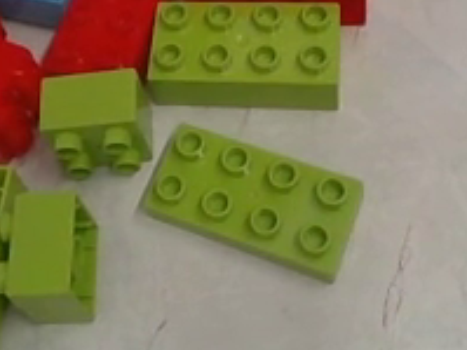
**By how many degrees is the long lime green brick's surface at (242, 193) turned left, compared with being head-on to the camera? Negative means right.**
5

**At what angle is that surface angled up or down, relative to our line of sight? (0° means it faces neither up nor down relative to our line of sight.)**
21° up

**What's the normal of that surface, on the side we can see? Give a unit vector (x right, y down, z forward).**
x=-0.10, y=-0.37, z=-0.92

